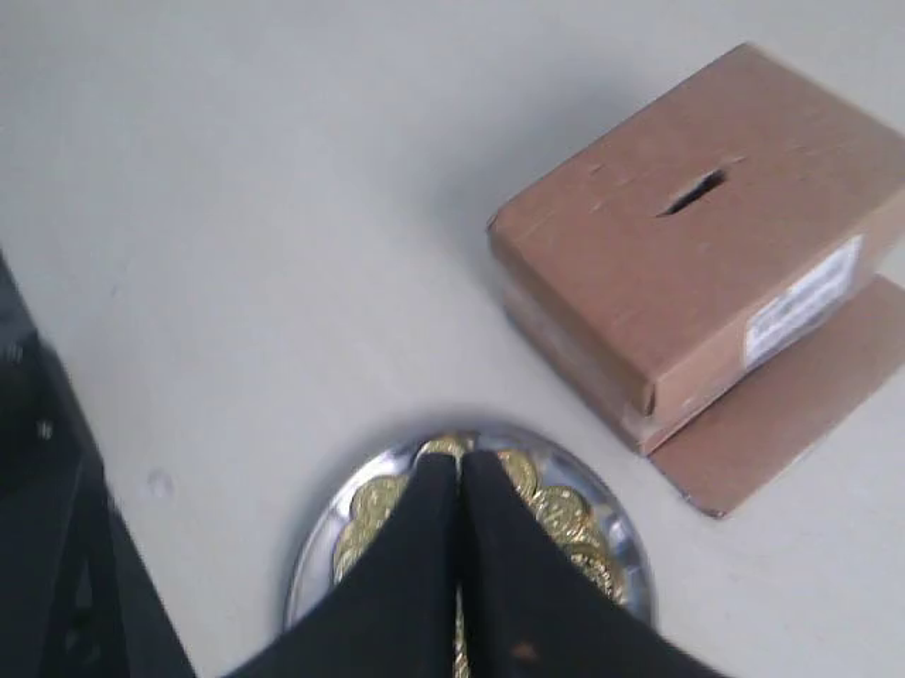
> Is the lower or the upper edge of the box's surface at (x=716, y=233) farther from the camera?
Upper.
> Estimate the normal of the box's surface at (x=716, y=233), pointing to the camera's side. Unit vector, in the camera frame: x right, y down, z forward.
(-0.10, -0.47, -0.88)
